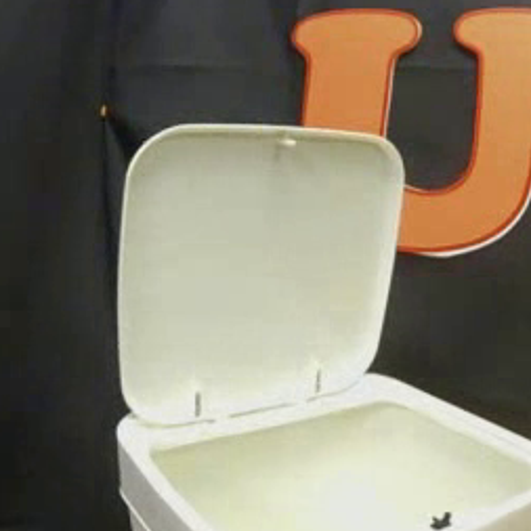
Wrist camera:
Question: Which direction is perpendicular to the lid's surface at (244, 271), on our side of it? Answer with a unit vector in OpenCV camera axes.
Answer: x=0.53, y=0.24, z=-0.81

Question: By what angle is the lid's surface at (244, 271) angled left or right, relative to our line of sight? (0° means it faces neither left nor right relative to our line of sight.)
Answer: right by 31 degrees

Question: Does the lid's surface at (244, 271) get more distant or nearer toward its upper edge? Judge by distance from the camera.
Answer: nearer

